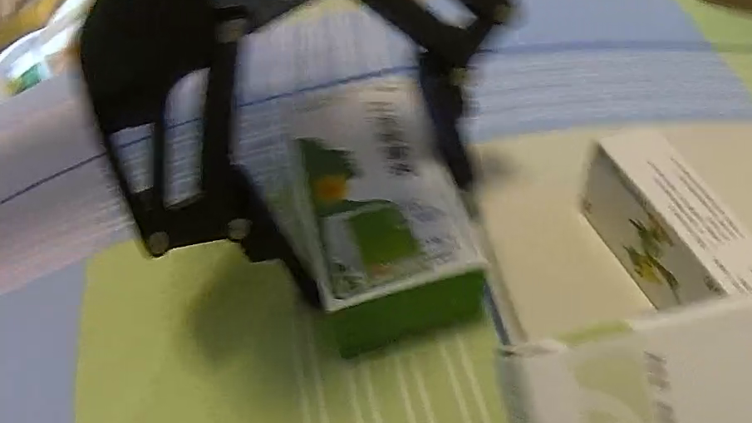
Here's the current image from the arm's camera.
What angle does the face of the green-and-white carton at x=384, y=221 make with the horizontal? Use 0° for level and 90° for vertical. 1°.
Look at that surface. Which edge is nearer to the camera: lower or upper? Lower.
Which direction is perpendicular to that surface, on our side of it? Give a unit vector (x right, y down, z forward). x=-0.12, y=-0.68, z=-0.72
